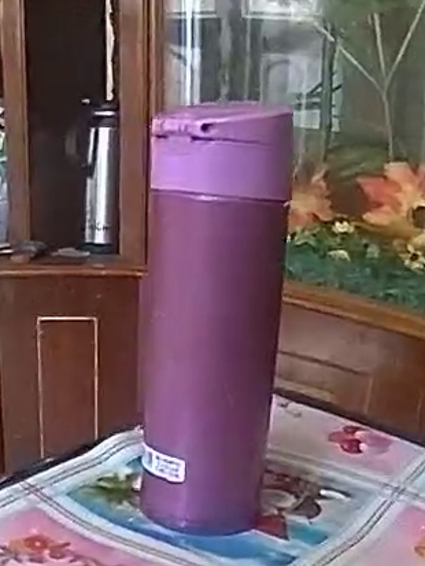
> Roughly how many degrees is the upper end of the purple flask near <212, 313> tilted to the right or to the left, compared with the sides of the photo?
Right by 4°
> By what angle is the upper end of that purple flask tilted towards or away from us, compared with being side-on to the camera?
Towards by 12°
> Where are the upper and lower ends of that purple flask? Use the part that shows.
<224, 99> and <193, 534>
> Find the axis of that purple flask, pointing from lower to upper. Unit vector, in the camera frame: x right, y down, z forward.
(0.09, -0.98, -0.15)
